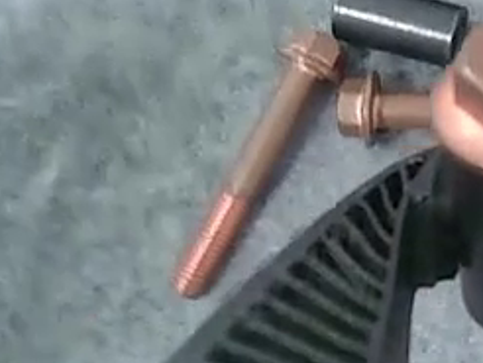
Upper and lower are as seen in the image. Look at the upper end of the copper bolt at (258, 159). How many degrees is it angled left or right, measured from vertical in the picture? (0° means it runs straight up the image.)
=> 28 deg right.
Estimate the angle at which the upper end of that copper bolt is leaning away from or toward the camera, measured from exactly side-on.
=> 4 deg toward.
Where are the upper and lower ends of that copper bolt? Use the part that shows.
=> (325, 33) and (185, 296)
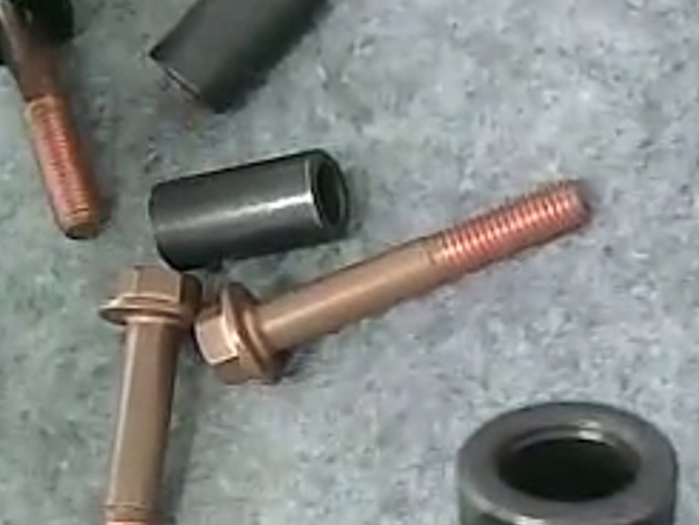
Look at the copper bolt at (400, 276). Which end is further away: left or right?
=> Left.
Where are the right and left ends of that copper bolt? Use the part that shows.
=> (588, 199) and (203, 356)
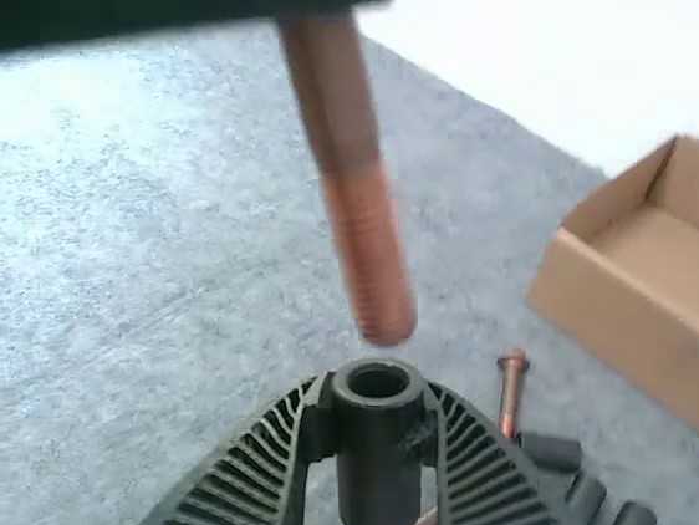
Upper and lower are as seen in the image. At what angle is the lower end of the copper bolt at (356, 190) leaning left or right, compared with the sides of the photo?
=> 12 deg right.
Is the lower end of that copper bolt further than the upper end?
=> Yes.
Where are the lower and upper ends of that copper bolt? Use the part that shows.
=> (388, 345) and (320, 14)
